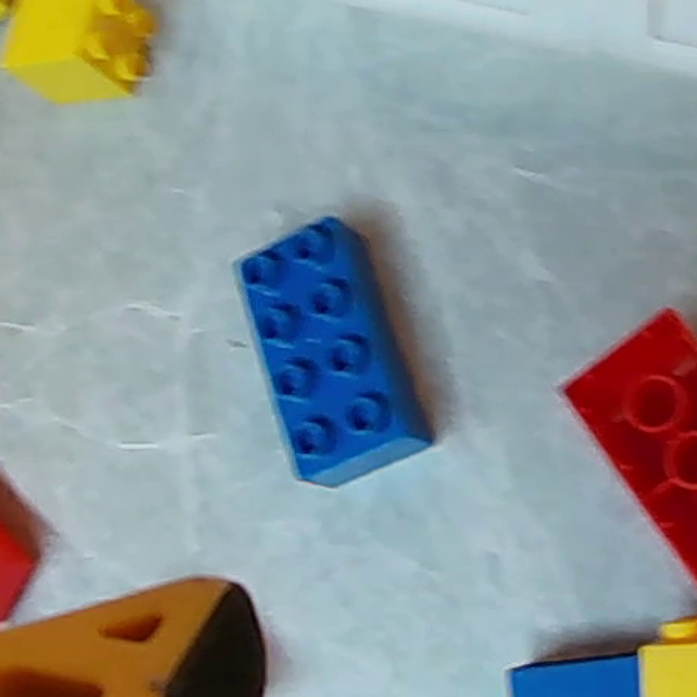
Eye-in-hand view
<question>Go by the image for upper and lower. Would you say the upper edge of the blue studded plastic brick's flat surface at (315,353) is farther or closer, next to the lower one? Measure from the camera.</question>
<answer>Farther.</answer>
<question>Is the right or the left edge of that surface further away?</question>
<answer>Left.</answer>
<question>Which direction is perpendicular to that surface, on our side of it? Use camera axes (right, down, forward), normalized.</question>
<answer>[-0.43, -0.23, -0.87]</answer>
